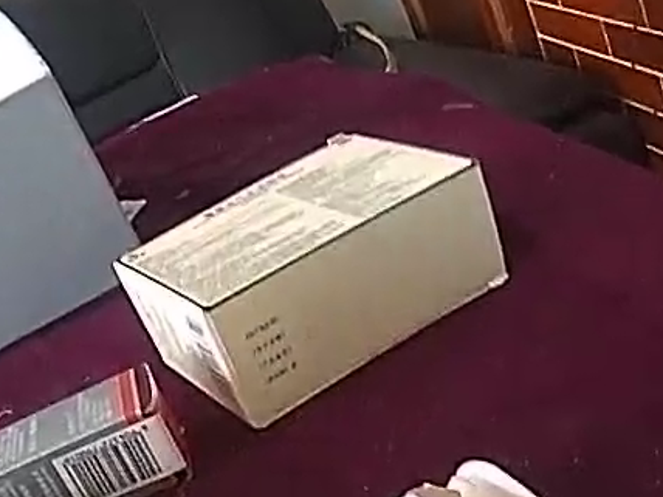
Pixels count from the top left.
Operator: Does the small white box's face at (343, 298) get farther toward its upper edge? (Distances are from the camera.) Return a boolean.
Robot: False
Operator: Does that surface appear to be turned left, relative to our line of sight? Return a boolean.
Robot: False
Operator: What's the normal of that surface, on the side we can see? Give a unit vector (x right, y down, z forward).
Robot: (0.50, 0.16, -0.85)
